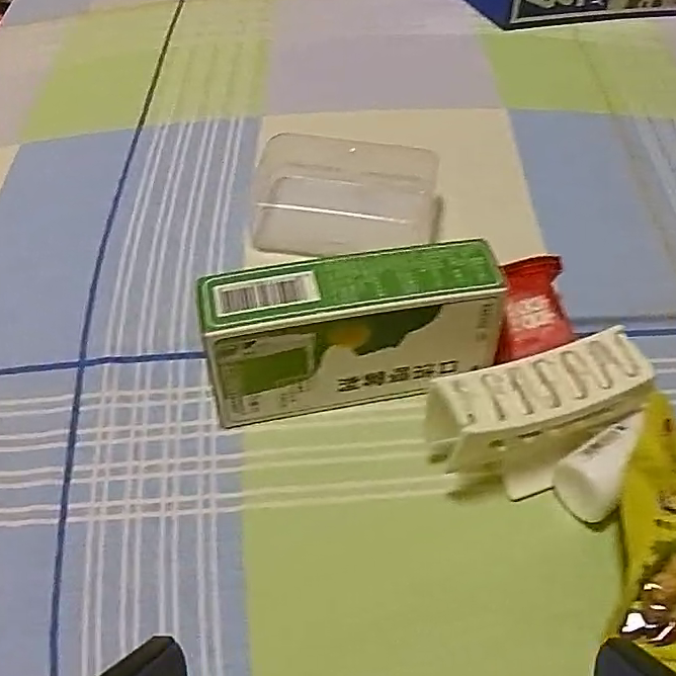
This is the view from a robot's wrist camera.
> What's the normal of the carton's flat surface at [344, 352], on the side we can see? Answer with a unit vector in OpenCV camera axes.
x=0.21, y=0.69, z=-0.69
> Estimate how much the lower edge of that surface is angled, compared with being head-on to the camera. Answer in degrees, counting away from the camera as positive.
46
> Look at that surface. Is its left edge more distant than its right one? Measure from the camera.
No
